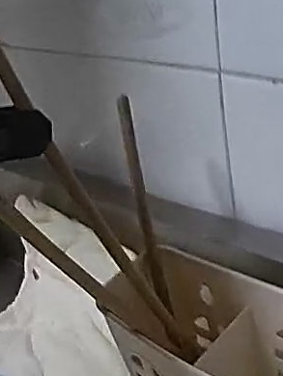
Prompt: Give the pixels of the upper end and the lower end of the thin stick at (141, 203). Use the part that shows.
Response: (122, 94) and (165, 310)

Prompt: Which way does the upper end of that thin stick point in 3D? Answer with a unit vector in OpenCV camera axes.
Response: (-0.19, -0.98, 0.00)

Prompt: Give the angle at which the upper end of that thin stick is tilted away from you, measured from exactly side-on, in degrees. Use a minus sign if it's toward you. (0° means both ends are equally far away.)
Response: -1

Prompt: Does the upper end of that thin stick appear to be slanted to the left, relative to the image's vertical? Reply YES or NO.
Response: YES

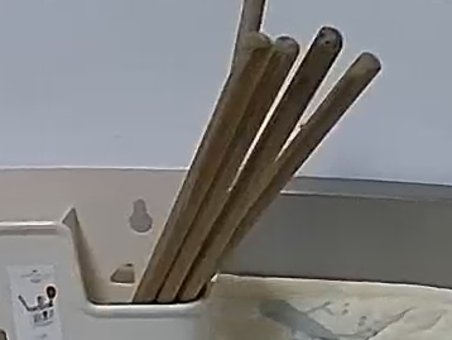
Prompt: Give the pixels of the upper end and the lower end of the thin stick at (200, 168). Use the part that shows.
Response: (260, 33) and (140, 304)

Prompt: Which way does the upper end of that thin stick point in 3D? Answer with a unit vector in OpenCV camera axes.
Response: (0.31, -0.64, -0.70)

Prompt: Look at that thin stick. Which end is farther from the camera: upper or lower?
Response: lower

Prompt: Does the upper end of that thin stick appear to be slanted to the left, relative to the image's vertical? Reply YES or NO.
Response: NO

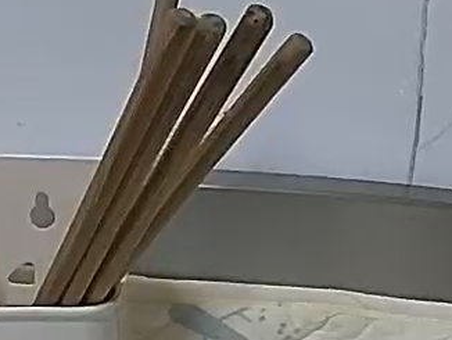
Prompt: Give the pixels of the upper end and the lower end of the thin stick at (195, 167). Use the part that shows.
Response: (305, 37) and (85, 299)

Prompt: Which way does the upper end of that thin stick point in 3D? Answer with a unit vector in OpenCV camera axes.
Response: (0.59, -0.68, -0.44)

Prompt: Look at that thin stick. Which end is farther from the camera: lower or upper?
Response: lower

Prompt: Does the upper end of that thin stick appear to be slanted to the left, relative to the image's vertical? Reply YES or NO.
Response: NO

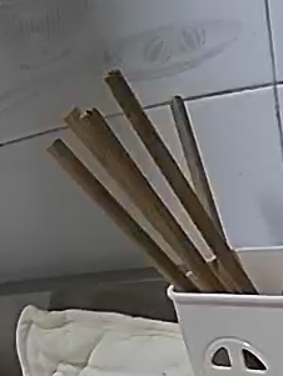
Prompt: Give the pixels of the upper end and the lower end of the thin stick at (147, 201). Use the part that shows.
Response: (77, 108) and (218, 295)

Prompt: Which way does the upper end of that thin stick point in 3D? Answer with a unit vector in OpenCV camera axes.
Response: (-0.59, -0.77, -0.26)

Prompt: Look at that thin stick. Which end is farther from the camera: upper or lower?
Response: lower

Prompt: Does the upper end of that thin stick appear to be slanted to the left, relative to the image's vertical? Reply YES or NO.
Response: YES

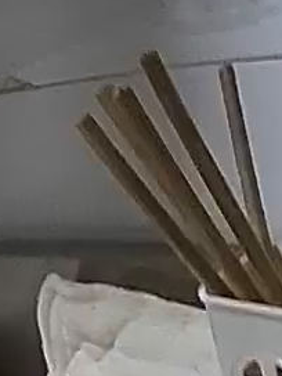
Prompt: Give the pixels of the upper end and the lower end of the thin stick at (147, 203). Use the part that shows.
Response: (81, 118) and (216, 286)

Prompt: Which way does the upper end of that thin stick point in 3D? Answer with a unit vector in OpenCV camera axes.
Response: (-0.63, -0.76, -0.16)

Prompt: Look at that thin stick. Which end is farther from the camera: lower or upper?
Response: lower

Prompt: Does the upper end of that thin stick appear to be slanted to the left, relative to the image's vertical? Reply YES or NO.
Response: YES

